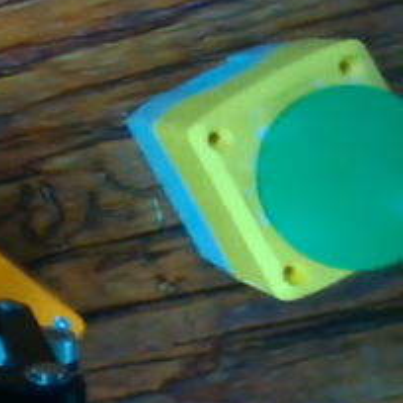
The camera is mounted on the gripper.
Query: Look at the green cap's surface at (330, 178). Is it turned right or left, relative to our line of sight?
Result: Right.
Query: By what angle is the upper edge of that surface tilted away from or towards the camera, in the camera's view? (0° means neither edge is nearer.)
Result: Towards by 10°.
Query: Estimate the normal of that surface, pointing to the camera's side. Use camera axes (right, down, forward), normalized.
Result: [0.34, 0.18, -0.92]
